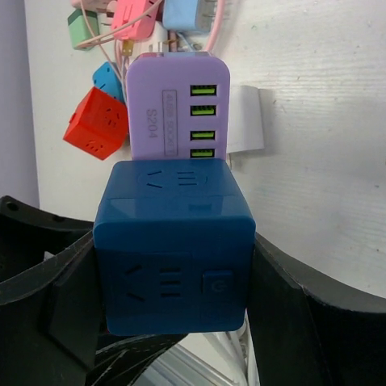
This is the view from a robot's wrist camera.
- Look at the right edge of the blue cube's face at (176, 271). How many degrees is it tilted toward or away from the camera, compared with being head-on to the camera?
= Away by 2 degrees
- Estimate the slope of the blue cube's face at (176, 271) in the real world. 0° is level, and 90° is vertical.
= 48 degrees
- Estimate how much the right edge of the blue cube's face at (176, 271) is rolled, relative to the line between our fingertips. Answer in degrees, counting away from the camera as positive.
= 2
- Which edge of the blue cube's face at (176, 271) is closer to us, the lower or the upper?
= Upper
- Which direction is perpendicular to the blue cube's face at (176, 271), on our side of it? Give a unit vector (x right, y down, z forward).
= (0.07, 0.40, -0.92)
